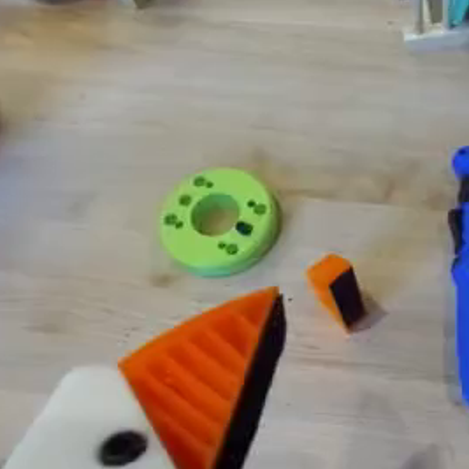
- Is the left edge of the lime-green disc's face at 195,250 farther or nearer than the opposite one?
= farther
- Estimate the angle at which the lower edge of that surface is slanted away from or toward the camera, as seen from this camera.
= 29° toward
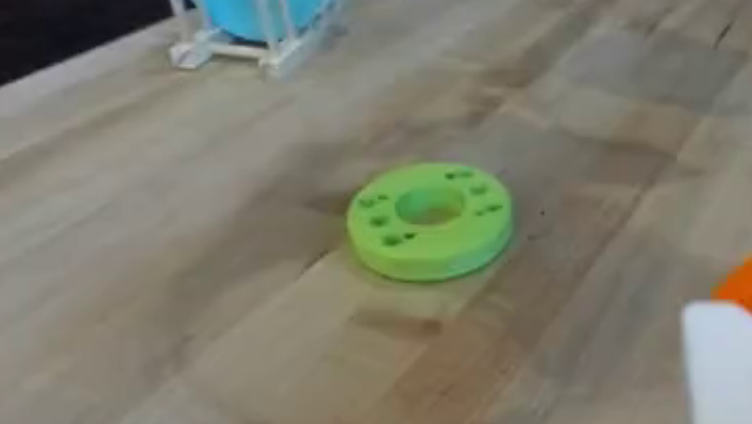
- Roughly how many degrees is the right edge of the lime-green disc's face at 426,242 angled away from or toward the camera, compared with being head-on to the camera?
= 10° toward
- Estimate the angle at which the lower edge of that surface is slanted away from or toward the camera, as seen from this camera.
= 50° toward
